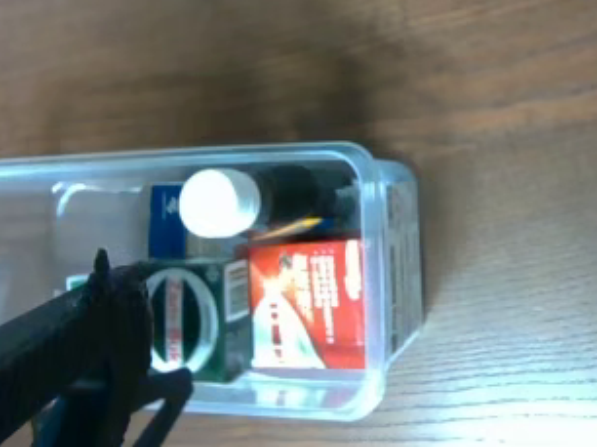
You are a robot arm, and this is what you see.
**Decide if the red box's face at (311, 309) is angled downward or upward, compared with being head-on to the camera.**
Down

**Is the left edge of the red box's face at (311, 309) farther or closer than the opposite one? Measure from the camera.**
Farther

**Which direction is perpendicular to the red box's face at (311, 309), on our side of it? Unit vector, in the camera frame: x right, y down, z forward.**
x=-0.48, y=0.15, z=-0.86

